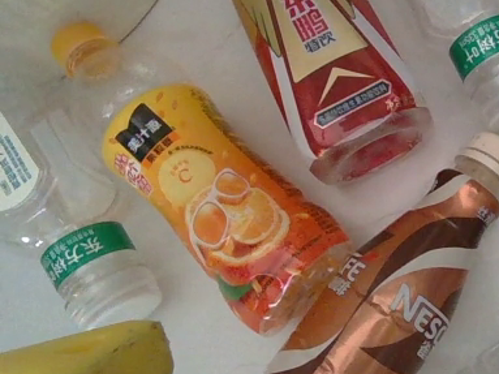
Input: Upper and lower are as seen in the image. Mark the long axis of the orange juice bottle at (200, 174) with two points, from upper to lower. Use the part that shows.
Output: (67, 26) and (315, 301)
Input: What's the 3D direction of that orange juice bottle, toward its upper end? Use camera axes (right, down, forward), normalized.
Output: [-0.59, -0.66, 0.47]
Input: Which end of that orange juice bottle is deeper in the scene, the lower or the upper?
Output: Upper.
